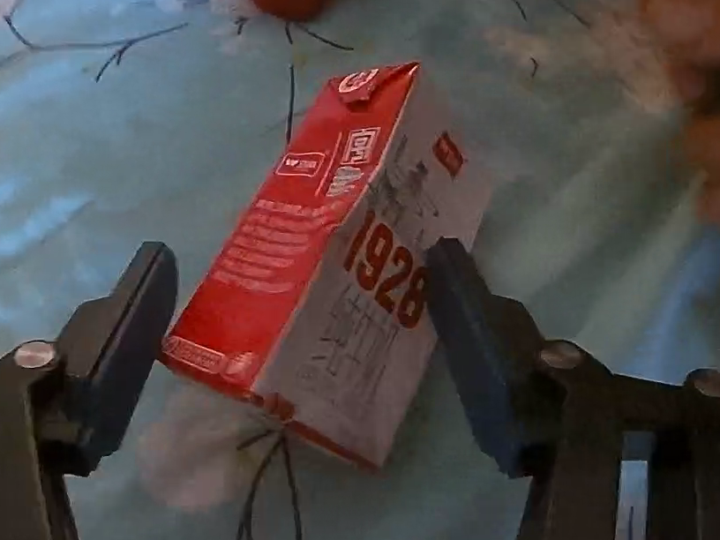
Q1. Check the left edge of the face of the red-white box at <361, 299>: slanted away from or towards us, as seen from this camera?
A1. towards

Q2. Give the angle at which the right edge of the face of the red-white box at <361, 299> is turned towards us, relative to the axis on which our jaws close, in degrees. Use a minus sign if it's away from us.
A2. -39

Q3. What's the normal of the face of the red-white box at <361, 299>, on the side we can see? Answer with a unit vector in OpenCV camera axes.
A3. x=0.72, y=0.05, z=-0.69

